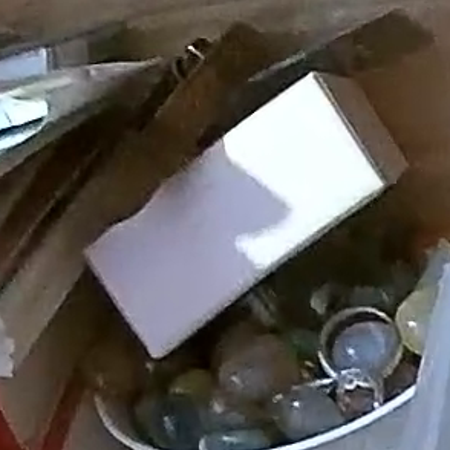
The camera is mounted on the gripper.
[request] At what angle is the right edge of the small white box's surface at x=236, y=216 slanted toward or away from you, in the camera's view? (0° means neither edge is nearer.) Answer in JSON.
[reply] {"direction": "toward", "degrees": 12}
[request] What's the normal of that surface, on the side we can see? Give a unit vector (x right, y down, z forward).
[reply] (-0.22, 0.17, -0.96)
